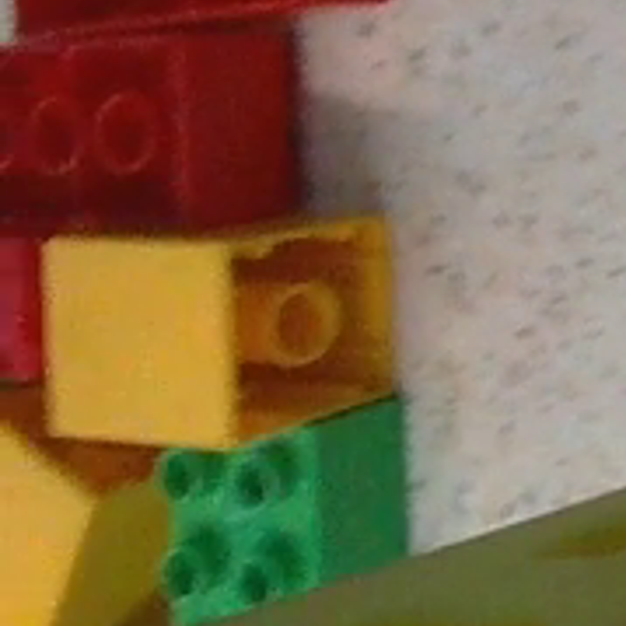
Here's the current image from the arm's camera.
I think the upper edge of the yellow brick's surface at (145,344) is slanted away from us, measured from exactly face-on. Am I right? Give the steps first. Normal (right, down, forward): [-0.73, 0.18, -0.66]
Result: No
